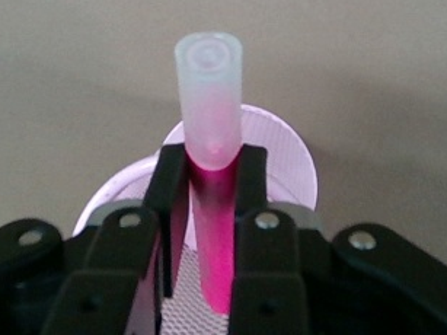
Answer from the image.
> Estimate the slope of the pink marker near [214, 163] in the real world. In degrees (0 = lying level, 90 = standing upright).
28°.
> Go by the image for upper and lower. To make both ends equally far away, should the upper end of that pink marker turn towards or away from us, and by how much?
Turn it 49° away from us.
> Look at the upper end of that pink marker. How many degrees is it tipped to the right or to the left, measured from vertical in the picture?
2° left.
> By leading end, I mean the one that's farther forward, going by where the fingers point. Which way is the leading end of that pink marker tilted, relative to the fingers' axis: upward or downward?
Down.
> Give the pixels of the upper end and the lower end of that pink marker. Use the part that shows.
[209, 32] and [219, 313]
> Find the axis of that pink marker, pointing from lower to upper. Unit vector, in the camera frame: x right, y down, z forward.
[-0.02, -0.69, -0.72]
